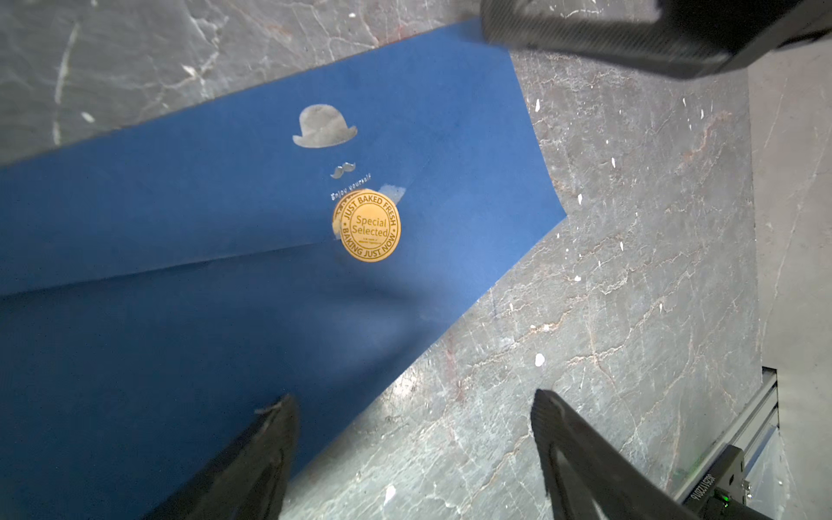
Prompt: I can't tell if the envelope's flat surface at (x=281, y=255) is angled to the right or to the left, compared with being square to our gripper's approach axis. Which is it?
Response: Right.

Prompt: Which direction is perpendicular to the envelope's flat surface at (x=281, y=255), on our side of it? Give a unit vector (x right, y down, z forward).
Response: [0.51, 0.02, -0.86]

